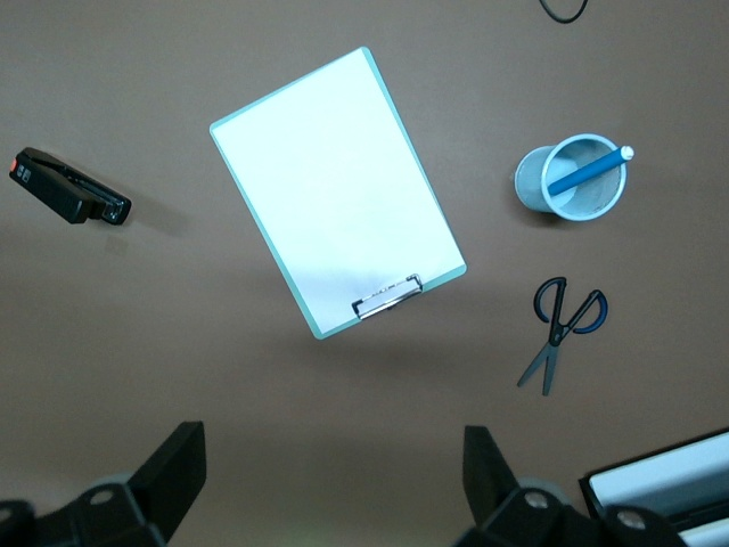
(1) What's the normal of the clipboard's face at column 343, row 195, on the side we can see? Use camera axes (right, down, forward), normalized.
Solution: x=-0.03, y=0.15, z=-0.99
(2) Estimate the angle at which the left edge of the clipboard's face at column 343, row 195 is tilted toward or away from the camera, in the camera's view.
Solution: 4° away
